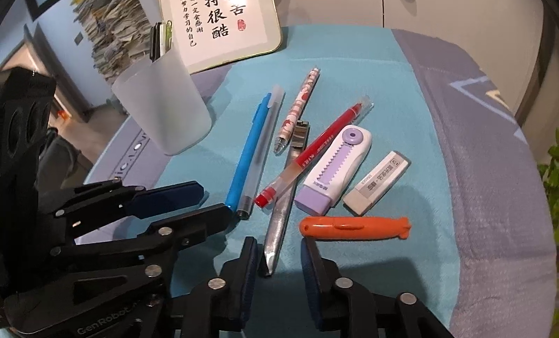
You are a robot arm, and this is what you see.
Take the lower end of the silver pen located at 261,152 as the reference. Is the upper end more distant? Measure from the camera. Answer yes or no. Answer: Yes.
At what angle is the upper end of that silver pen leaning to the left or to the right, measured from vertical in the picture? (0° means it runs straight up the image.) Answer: To the right by 16 degrees.
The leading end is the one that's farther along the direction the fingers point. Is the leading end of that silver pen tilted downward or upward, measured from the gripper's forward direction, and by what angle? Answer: Upward by 44 degrees.
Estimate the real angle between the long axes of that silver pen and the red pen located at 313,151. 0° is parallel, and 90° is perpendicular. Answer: 33 degrees.
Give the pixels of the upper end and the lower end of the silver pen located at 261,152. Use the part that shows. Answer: 281,86 and 242,219
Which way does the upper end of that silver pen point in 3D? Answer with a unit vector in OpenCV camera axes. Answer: [0.17, -0.79, 0.58]
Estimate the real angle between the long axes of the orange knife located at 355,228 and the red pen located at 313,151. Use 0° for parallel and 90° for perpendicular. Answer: 54 degrees.
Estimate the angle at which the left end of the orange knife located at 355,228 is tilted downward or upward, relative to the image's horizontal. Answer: Upward by 1 degree.
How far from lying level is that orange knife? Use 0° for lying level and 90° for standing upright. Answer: 3 degrees.
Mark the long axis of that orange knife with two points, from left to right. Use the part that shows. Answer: 299,227 and 411,228
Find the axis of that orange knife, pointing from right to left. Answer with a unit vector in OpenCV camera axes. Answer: [-0.98, -0.01, 0.19]
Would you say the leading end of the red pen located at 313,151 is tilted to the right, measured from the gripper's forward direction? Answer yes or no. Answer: Yes.
